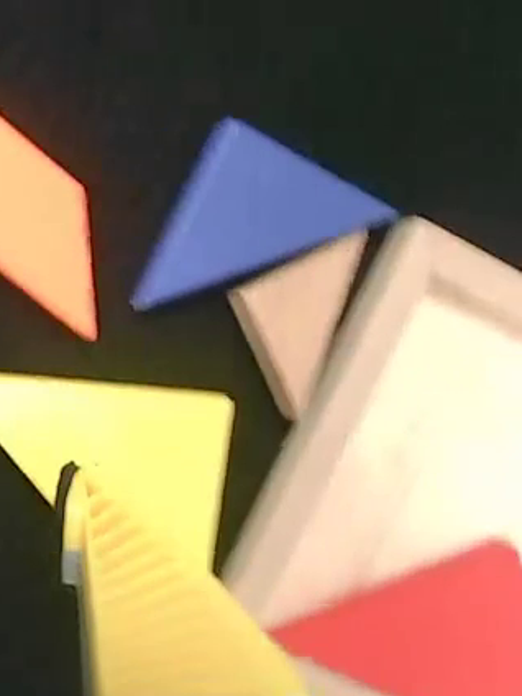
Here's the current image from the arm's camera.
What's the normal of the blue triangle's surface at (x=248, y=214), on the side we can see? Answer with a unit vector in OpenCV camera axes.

[0.47, 0.08, -0.88]

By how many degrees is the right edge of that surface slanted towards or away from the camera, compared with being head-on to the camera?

27° away

